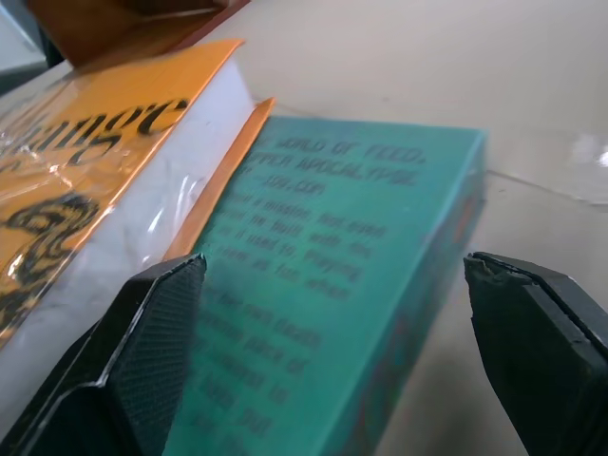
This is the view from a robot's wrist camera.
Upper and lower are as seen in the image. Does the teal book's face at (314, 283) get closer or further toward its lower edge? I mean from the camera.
closer
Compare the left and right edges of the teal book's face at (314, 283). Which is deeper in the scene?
left
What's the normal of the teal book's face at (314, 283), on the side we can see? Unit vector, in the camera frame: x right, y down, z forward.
x=-0.39, y=-0.62, z=-0.69
